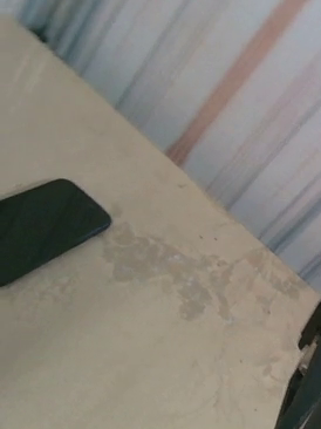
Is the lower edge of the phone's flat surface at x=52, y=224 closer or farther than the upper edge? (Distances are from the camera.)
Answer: closer
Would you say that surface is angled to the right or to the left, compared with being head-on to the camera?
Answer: right
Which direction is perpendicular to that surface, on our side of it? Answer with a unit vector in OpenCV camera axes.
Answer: [0.44, -0.60, -0.66]
